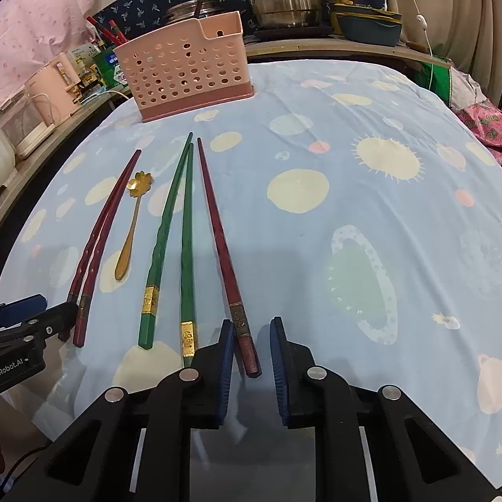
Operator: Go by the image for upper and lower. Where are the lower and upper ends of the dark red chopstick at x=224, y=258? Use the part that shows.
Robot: x=254, y=377 and x=198, y=137
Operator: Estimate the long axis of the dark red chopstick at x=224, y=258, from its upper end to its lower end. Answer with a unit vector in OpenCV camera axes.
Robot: [0.24, 0.76, -0.60]
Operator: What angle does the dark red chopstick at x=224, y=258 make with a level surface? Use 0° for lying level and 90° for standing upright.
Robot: 1 deg.
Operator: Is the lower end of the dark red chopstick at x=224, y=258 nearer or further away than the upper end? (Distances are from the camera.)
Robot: Nearer.
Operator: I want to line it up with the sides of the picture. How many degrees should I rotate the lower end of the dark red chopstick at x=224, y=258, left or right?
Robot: Turn it 13 deg left.
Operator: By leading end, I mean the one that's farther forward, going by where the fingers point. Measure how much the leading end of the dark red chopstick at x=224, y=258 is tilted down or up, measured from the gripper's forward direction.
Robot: 41 deg up.
